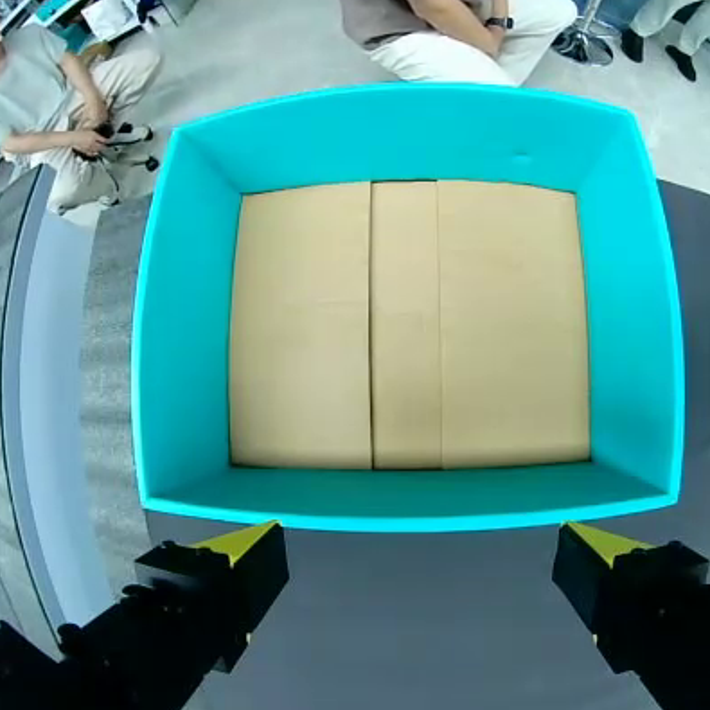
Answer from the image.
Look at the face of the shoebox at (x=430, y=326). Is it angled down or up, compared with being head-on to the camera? up
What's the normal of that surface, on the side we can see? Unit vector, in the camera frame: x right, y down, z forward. x=-0.16, y=-0.08, z=-0.98
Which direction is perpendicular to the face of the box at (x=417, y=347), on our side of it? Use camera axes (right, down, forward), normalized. x=-0.16, y=-0.08, z=-0.98
